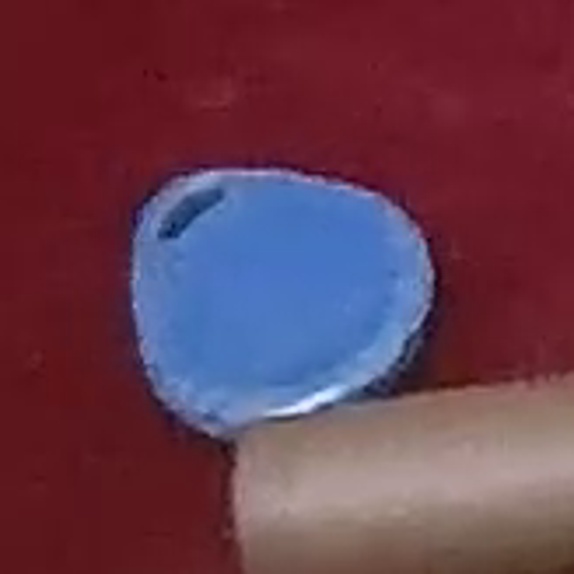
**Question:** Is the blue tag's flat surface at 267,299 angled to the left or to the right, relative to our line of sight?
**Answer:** left

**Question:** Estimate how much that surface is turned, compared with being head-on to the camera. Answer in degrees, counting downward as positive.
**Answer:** -39

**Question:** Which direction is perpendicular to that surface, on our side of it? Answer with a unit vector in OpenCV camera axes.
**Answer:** x=-0.28, y=-0.61, z=-0.74

